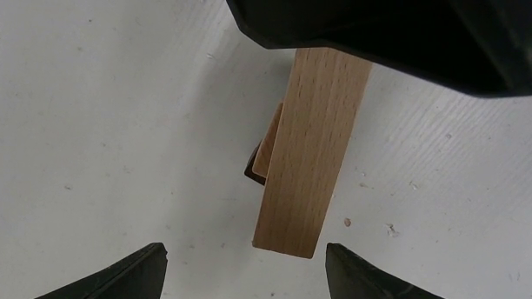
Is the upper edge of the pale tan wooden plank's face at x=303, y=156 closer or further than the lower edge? closer
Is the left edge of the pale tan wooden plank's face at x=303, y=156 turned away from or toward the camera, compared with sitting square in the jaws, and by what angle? away by 5°
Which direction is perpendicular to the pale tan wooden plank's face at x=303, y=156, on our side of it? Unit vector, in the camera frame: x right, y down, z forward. [-0.06, 0.21, -0.98]
